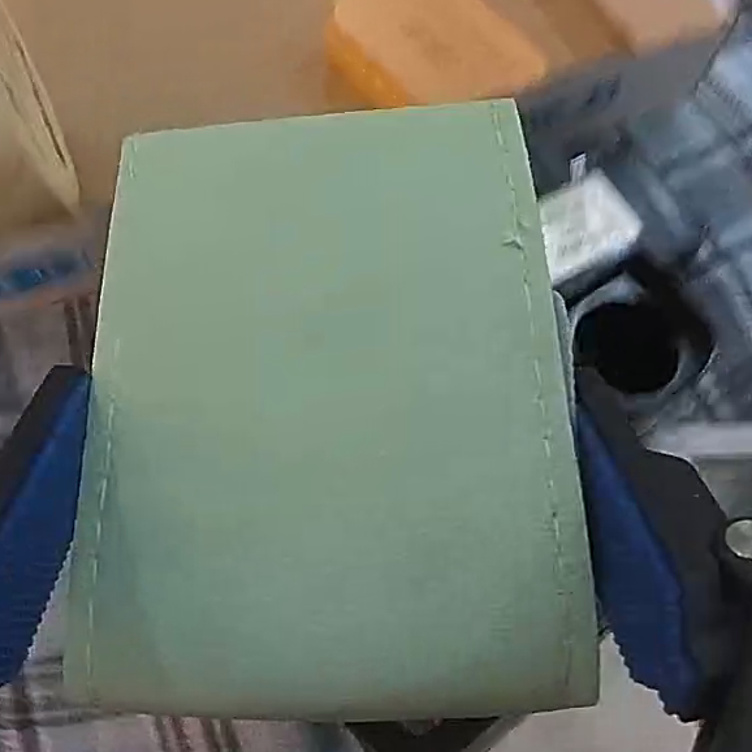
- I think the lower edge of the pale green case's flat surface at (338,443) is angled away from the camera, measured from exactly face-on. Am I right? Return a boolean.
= false
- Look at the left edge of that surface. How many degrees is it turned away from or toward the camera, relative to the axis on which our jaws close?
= away by 8°
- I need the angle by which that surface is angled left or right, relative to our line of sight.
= left by 7°
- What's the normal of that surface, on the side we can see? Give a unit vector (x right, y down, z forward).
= (-0.08, -0.37, -0.93)
